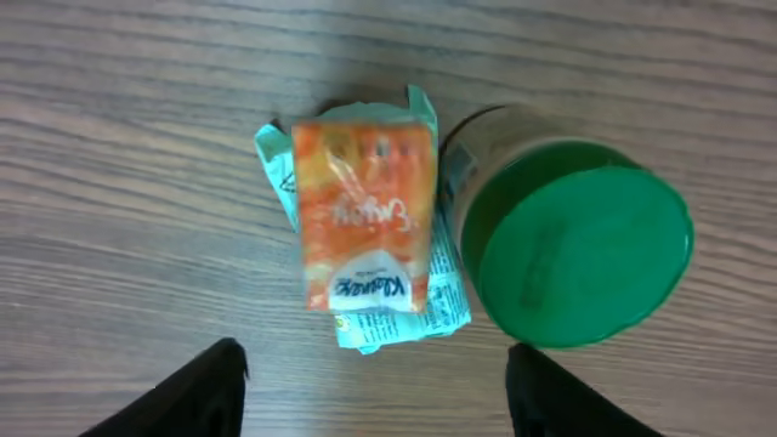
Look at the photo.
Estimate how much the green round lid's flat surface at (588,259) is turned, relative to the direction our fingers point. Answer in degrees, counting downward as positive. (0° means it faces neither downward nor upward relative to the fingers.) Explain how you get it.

Normal (right, down, forward): (0.02, 0.43, -0.90)
Fingers: (0.00, -0.42, 0.91)
Result: 1

